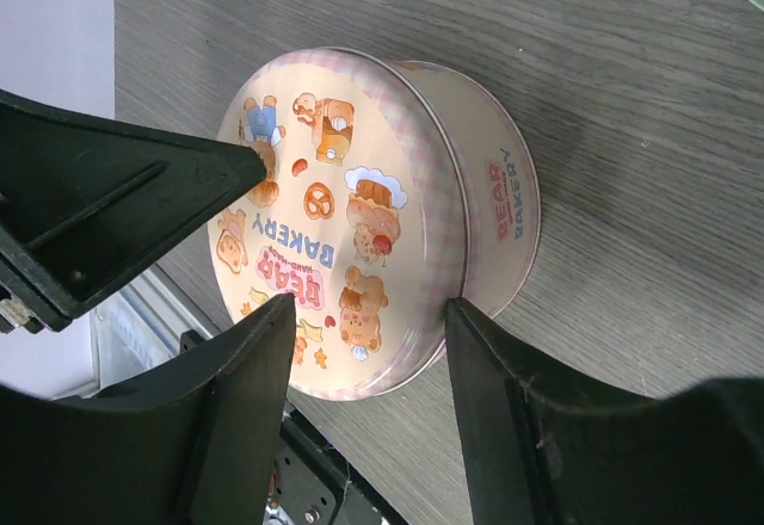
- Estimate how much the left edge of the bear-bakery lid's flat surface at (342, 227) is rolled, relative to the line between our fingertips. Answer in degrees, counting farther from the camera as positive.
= 40
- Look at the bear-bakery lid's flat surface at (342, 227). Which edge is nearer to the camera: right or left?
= The right edge
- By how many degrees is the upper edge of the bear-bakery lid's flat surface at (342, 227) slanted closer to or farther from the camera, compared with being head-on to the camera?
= Closer to the camera by 9 degrees
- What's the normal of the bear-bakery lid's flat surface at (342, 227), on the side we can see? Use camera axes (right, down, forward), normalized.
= (-0.64, 0.17, -0.75)
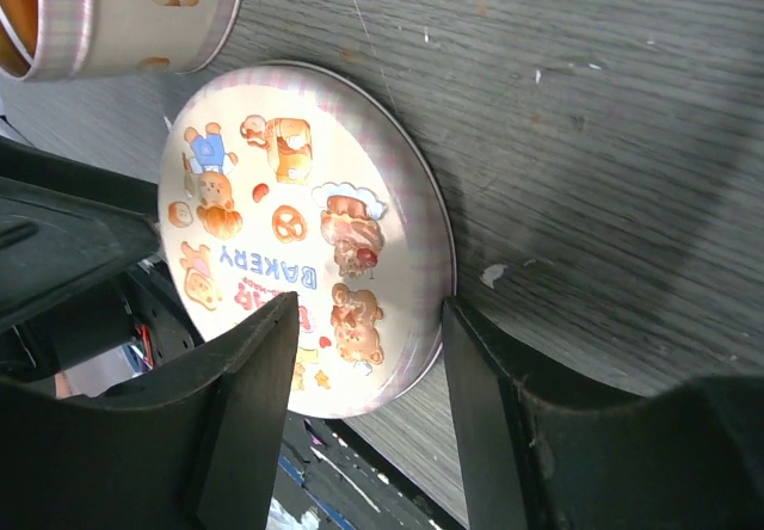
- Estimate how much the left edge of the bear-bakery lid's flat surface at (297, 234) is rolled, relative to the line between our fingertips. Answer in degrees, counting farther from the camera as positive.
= 33
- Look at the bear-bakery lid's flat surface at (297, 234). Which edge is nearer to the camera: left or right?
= The right edge
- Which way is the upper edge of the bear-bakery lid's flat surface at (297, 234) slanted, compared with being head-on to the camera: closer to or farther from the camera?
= Closer to the camera
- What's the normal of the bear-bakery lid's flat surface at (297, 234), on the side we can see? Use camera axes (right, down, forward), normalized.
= (-0.53, 0.32, -0.78)
